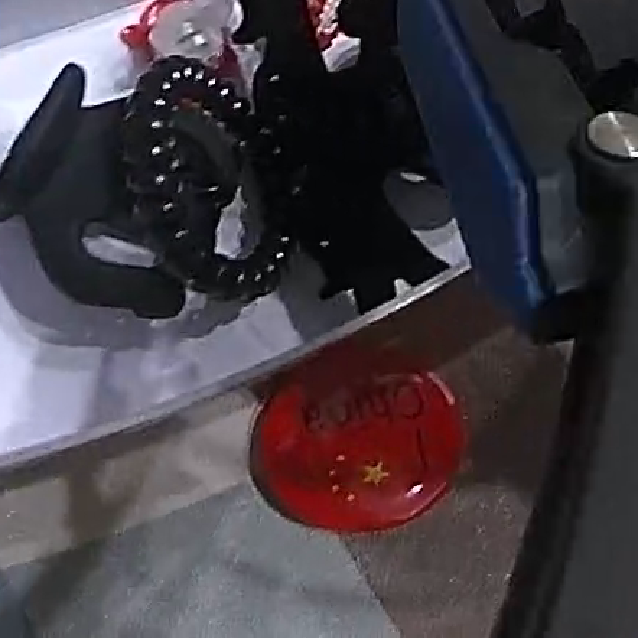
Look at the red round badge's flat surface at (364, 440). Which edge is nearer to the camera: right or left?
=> Left.
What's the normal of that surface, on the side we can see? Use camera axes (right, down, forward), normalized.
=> [0.21, -0.21, -0.96]
